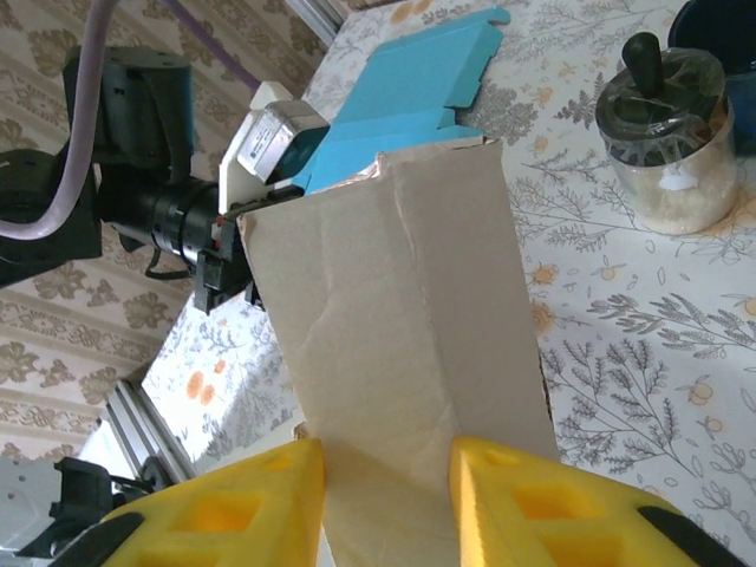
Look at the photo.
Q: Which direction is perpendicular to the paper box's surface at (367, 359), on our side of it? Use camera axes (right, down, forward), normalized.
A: (-0.14, 0.18, -0.97)
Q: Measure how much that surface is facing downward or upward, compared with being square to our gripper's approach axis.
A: Up by 15°
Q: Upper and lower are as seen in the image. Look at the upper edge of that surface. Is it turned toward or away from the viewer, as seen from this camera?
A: Toward
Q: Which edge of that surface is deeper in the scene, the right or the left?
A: Left
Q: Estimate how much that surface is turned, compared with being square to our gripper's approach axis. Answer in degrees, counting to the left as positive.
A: 8
